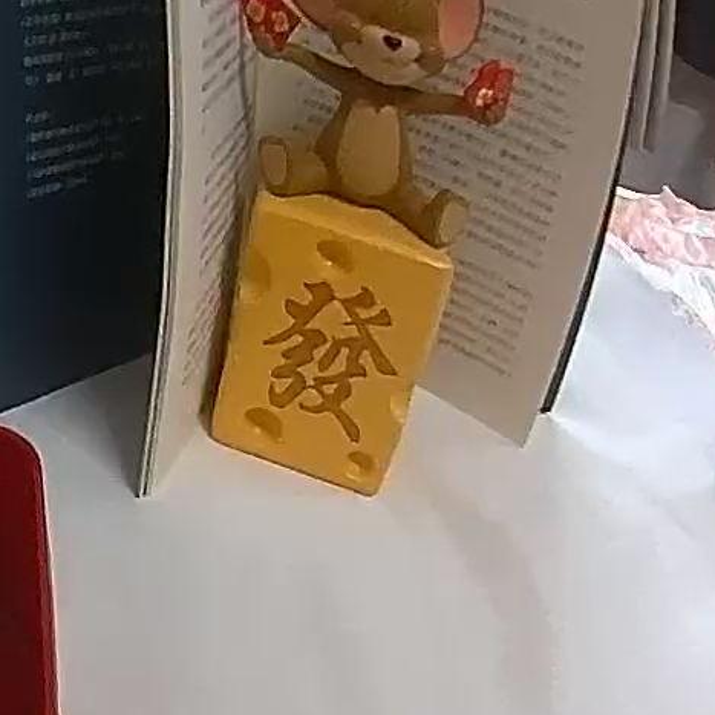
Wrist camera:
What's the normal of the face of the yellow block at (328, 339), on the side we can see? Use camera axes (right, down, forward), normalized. (-0.02, 0.46, -0.89)
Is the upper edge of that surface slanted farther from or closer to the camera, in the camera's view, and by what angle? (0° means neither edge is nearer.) 26° closer.
